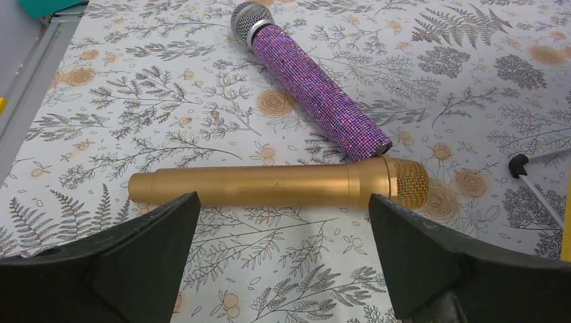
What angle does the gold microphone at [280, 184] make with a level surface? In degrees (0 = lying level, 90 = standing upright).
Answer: 5°
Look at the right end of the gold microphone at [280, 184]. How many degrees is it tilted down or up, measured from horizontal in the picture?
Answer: 1° up
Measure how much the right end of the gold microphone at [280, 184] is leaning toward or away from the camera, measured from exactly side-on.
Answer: 5° toward
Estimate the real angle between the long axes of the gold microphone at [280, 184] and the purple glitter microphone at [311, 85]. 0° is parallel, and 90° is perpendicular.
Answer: 56°
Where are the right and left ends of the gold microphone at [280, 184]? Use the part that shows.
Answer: [428, 181] and [128, 187]
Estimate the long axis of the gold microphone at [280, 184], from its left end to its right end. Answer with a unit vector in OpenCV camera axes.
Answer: (1.00, -0.03, -0.05)
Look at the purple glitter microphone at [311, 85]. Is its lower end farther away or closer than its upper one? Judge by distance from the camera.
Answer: closer
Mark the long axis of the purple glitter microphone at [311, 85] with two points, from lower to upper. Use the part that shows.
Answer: [378, 158] and [236, 6]
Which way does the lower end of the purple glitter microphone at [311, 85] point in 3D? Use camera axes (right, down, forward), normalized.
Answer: (0.56, 0.73, -0.39)
